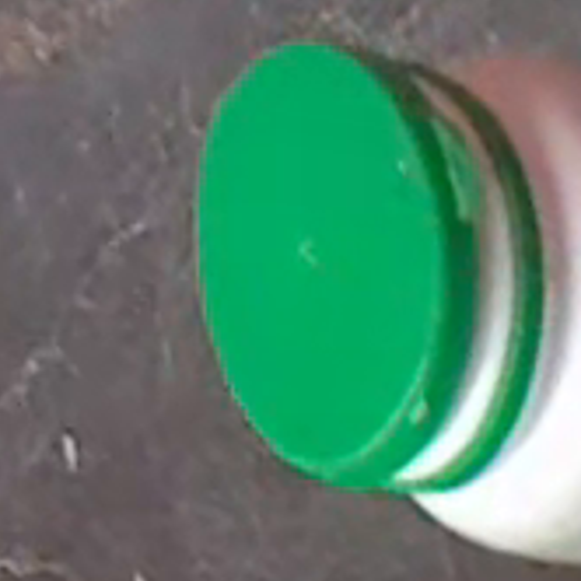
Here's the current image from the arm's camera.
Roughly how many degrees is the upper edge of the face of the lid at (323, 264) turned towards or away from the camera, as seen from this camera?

away by 6°

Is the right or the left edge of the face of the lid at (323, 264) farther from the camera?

left

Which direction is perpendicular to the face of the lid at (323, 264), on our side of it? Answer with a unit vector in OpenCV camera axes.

x=-0.76, y=-0.06, z=-0.65

